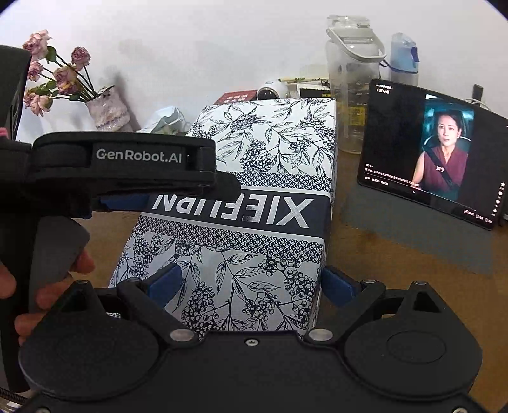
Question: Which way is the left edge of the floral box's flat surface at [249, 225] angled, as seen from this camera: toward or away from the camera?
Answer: away

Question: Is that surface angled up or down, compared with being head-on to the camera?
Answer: up

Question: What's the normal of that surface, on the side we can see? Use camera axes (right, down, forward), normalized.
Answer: x=-0.26, y=-0.54, z=-0.80

